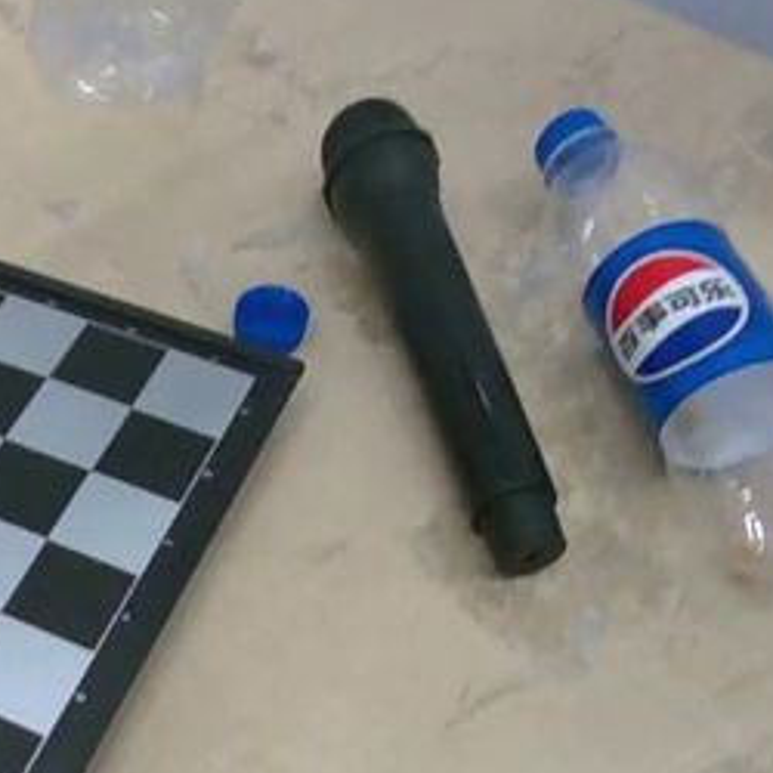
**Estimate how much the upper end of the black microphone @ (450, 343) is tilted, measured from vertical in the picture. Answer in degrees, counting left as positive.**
22

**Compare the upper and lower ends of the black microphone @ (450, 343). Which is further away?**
The upper end.

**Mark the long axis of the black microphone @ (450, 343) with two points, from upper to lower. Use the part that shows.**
(353, 105) and (542, 568)

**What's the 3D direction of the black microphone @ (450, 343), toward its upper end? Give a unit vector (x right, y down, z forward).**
x=-0.29, y=-0.73, z=0.61

